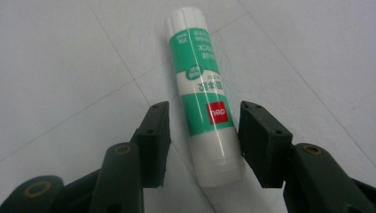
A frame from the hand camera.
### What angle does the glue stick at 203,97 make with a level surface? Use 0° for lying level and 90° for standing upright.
3°

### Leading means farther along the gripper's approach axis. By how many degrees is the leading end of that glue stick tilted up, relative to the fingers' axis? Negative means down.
63

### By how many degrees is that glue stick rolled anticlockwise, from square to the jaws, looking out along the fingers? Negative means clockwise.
14

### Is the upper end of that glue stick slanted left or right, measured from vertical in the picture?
left

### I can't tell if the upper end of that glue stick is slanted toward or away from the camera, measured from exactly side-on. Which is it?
away

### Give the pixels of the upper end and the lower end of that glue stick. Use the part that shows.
182,8 and 224,185

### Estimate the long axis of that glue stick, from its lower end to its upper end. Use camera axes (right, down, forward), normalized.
[-0.22, -0.97, 0.14]

